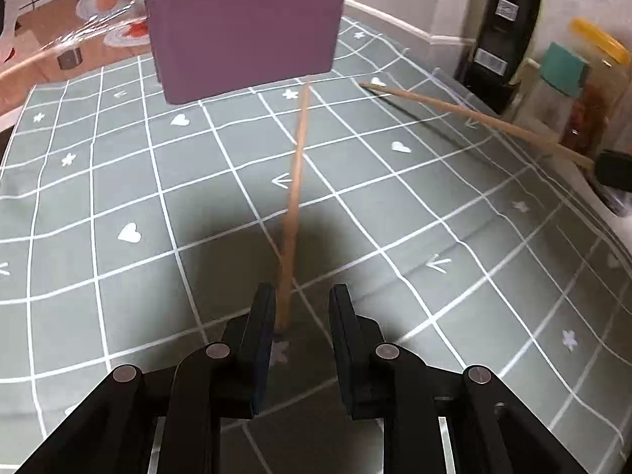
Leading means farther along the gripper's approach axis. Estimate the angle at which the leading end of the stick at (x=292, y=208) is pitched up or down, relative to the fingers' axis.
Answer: 34 degrees up
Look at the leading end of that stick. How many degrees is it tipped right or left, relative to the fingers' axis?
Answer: 5 degrees right
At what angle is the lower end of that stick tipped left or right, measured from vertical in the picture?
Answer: 6 degrees left
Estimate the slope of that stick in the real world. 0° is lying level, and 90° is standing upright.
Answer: 0 degrees
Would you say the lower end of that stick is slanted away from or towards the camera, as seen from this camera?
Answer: towards the camera
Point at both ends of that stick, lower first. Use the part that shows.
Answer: (x=279, y=333) and (x=306, y=83)
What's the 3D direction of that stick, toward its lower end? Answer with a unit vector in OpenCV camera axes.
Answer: [-0.03, 0.81, -0.58]
